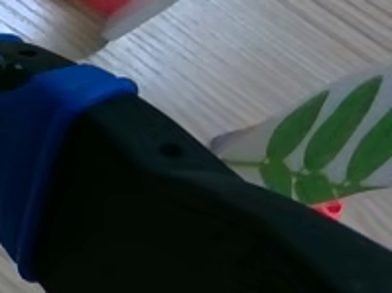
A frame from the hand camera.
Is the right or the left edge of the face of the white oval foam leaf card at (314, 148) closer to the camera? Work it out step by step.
Normal (right, down, forward): [-0.75, -0.45, -0.49]
Result: right

